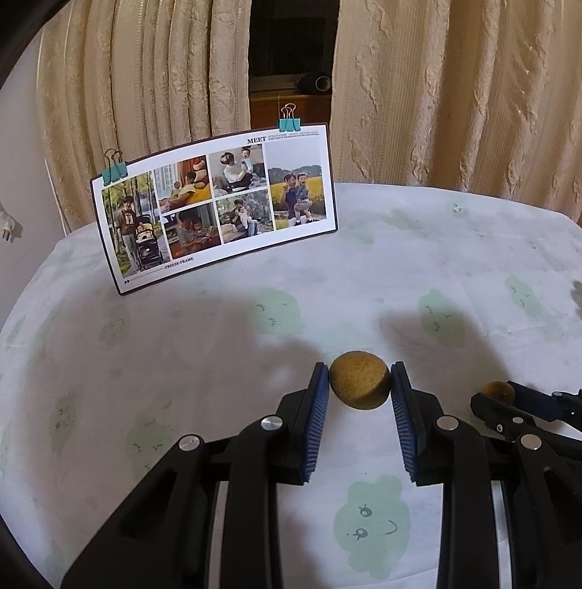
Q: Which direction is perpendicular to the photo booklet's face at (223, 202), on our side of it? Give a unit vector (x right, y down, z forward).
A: [0.29, 0.36, -0.89]
